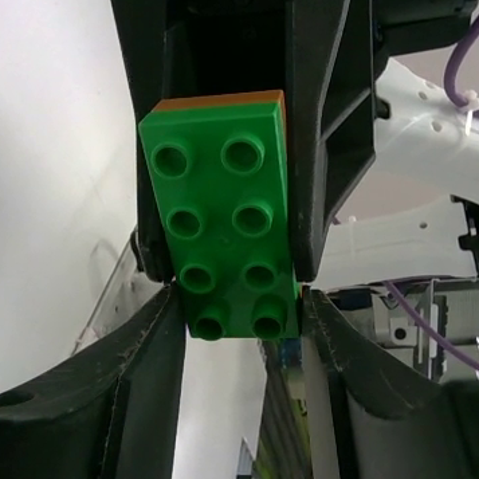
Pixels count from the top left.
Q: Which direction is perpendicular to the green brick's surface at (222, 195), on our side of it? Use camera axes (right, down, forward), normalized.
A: (-0.09, 0.46, -0.88)
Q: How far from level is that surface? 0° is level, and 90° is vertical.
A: 85 degrees
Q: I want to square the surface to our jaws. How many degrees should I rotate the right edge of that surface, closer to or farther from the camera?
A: turn it 3 degrees farther from the camera
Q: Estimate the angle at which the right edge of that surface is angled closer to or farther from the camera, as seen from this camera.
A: 8 degrees closer
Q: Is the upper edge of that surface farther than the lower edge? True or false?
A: false
